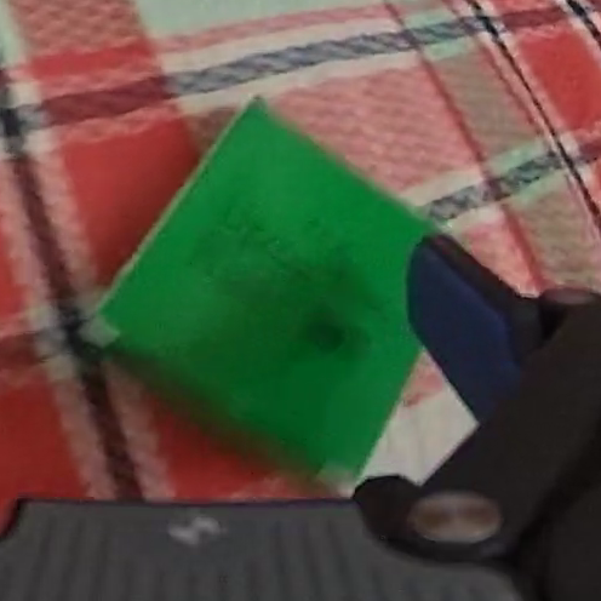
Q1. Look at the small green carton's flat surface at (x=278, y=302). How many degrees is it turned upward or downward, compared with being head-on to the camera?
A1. up by 20°

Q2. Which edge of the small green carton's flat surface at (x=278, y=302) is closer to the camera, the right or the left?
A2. left

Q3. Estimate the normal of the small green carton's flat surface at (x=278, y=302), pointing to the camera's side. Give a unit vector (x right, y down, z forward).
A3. (0.38, -0.32, -0.87)

